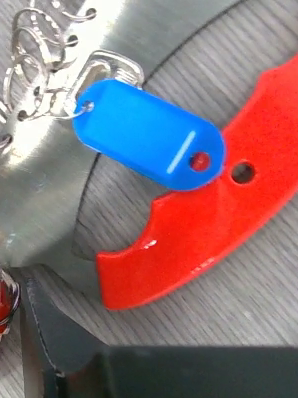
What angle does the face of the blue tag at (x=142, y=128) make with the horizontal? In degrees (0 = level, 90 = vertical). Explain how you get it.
Normal (right, down, forward): (-0.09, -0.04, -1.00)
Up: (-0.05, 0.00, -1.00)
Result: 3 degrees
